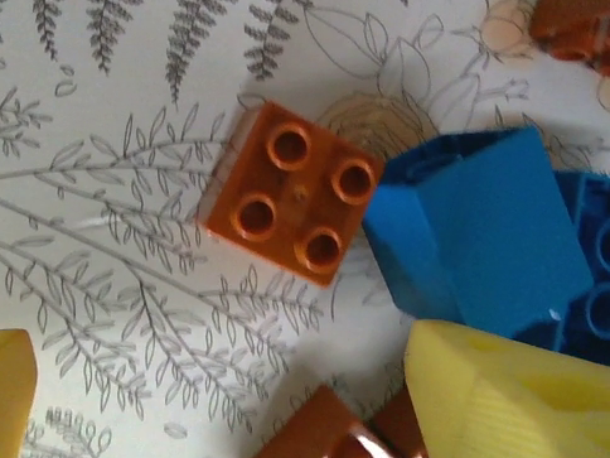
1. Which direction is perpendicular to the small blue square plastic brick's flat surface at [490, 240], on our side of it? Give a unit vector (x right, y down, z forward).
x=0.33, y=0.13, z=-0.94
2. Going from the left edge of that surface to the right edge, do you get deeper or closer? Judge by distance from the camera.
deeper
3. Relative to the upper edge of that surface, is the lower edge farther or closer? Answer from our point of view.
farther
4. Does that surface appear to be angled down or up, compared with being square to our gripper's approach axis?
up
